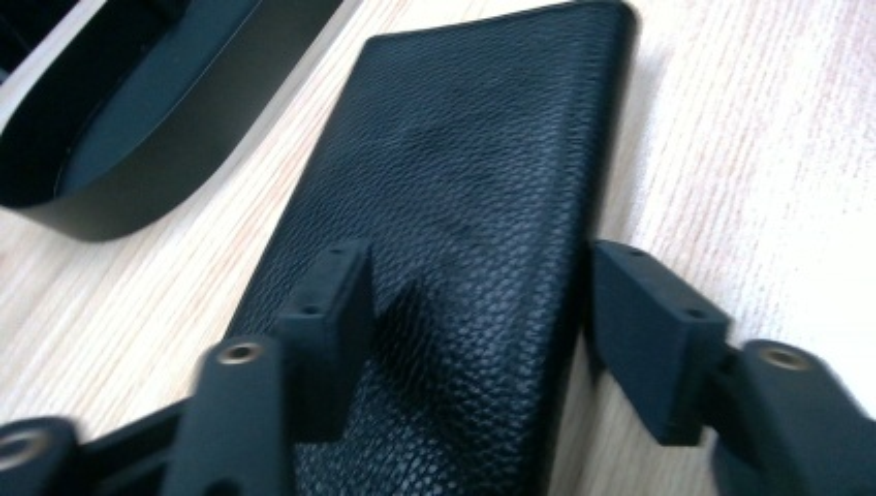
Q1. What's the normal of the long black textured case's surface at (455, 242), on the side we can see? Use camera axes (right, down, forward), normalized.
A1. x=-0.41, y=-0.42, z=-0.81

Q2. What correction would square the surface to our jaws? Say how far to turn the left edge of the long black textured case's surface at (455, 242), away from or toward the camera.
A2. turn it toward the camera by 24 degrees

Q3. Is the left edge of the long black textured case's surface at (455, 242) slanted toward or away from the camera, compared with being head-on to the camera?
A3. away

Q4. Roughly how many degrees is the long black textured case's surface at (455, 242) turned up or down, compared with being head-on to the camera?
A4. up by 28 degrees

